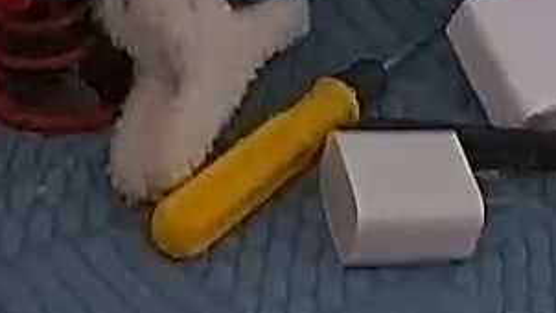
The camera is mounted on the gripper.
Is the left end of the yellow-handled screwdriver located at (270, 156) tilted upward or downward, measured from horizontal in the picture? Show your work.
Ends: left (155, 247); right (384, 64)
Result: downward
